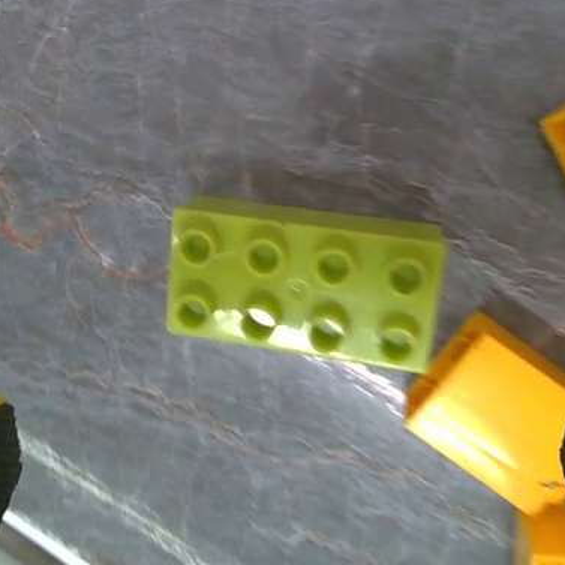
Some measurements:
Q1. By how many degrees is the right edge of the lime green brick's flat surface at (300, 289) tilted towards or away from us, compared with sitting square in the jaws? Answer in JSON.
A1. {"direction": "towards", "degrees": 11}

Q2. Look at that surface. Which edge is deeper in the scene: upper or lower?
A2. lower

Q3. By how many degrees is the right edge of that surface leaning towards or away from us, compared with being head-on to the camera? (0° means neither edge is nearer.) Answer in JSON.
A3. {"direction": "towards", "degrees": 11}

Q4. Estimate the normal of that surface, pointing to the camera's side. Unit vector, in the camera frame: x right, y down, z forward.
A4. x=-0.20, y=0.32, z=-0.93

